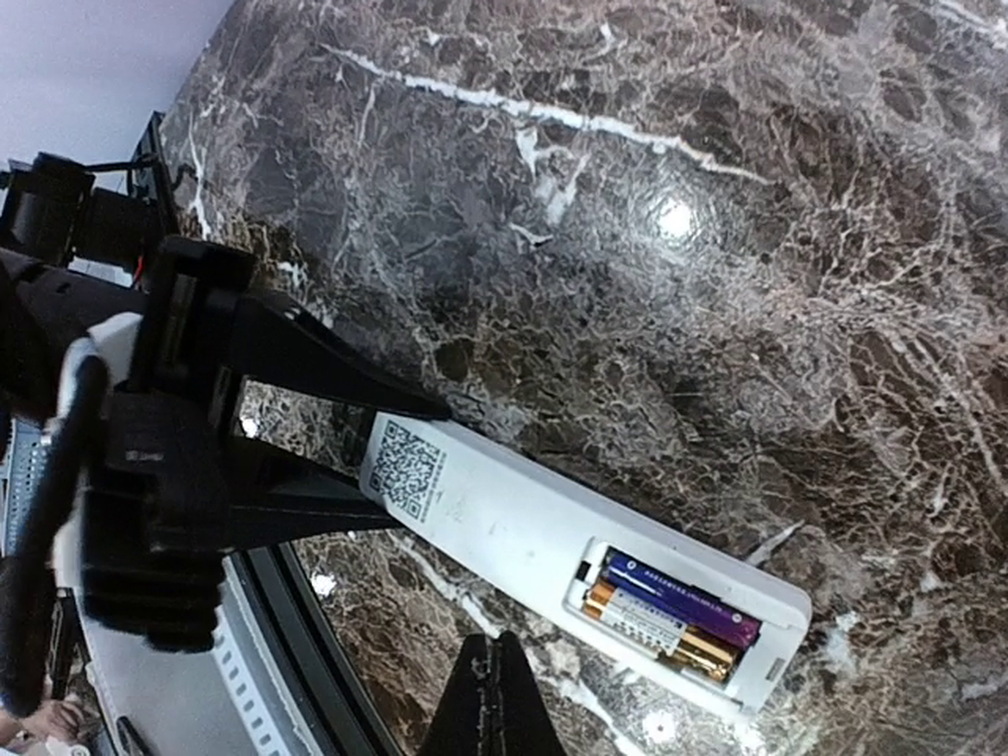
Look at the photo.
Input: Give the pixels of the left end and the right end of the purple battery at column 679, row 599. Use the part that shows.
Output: column 603, row 561 and column 757, row 636
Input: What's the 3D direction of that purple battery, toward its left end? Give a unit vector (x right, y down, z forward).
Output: [-0.78, -0.31, 0.54]
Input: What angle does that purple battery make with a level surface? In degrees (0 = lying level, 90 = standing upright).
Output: 0 degrees
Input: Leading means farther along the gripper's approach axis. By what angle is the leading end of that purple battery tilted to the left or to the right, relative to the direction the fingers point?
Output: 50 degrees left
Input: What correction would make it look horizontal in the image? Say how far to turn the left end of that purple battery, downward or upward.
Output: turn it 26 degrees down
